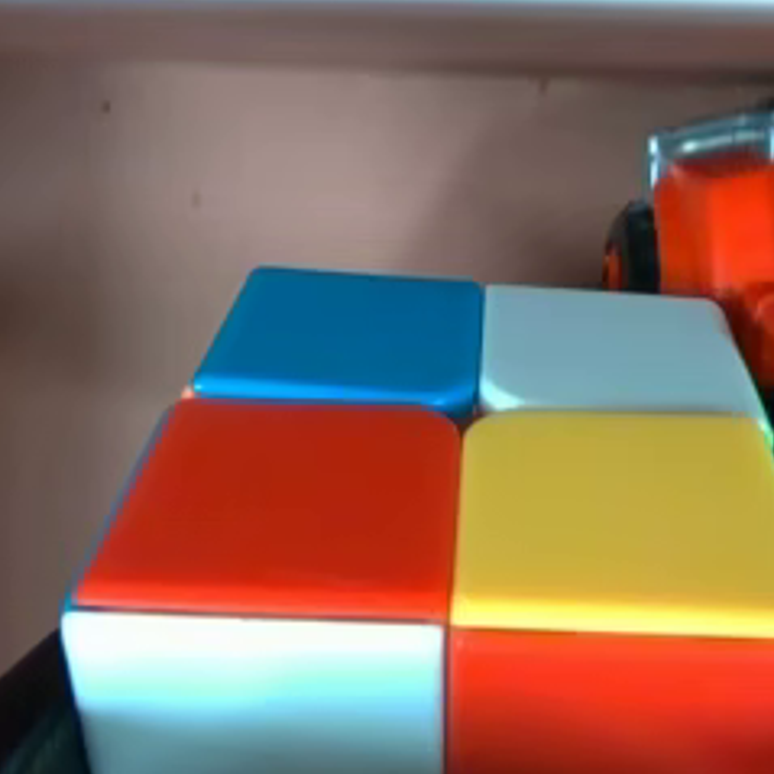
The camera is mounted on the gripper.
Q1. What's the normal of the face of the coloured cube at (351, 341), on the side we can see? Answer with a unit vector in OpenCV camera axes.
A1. (0.02, -0.81, -0.59)

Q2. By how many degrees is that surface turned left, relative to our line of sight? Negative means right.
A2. 0

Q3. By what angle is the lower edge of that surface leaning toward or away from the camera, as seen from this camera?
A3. toward by 57 degrees

